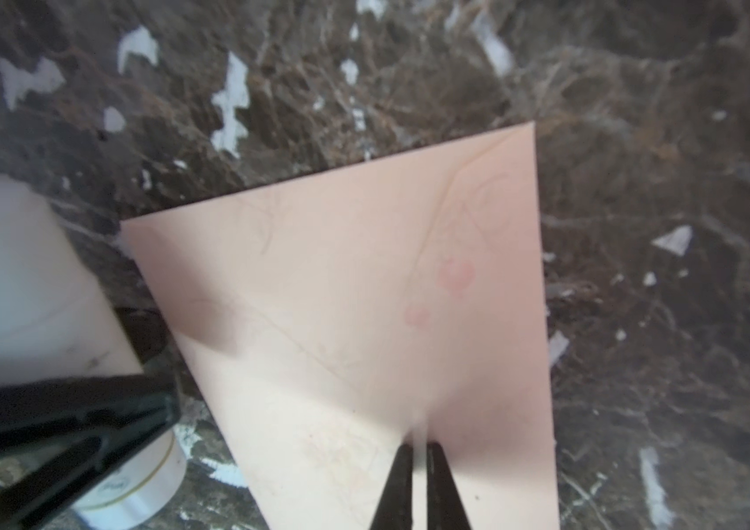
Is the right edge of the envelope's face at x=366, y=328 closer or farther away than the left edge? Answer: Closer
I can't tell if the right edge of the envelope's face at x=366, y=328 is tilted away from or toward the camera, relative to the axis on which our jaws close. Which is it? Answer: Toward the camera
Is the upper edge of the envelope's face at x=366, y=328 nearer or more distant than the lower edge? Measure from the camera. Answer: Nearer
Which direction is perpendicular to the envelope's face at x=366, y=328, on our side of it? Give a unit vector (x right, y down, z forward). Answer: (-0.27, 0.34, -0.90)
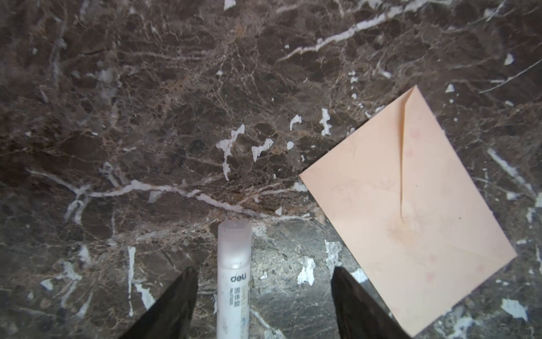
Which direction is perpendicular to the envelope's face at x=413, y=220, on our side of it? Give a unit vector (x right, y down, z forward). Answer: (0.05, 0.05, -1.00)
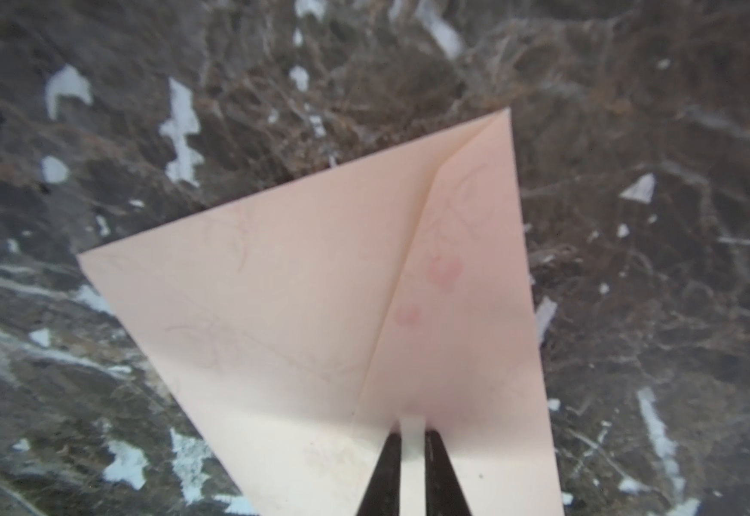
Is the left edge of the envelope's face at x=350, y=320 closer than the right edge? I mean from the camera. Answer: No
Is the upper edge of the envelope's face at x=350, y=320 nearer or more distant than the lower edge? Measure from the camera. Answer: Nearer
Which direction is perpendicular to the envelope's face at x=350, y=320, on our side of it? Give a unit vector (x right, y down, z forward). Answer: (-0.14, 0.37, -0.92)
